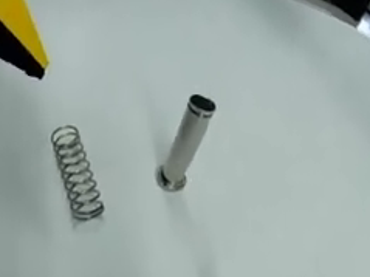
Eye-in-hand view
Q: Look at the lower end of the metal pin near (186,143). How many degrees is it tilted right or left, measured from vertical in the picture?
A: Left by 23°.
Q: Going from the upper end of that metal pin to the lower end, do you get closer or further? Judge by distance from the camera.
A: Further.
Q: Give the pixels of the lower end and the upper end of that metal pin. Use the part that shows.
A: (165,190) and (205,97)
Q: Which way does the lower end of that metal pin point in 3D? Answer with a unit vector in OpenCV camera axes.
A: [-0.28, 0.65, 0.71]
